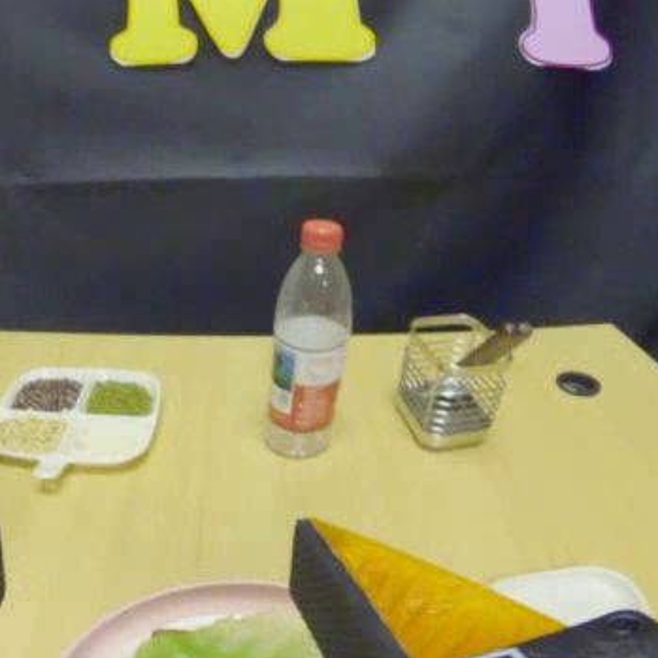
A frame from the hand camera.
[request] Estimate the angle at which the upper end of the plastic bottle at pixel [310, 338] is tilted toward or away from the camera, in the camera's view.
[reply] Toward by 24°
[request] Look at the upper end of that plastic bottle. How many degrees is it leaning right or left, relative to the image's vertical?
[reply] Right by 7°
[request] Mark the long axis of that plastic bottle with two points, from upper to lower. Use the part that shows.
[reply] [321, 219] and [293, 457]
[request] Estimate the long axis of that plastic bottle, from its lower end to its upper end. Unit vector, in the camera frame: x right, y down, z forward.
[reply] x=0.10, y=-0.92, z=-0.37
